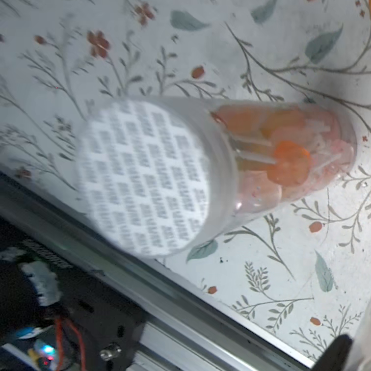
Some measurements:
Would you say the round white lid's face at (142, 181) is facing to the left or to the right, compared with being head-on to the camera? left
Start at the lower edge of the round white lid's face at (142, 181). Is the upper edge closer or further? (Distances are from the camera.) closer
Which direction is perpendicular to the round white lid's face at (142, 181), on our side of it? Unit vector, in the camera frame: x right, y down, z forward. [-0.72, 0.20, -0.67]
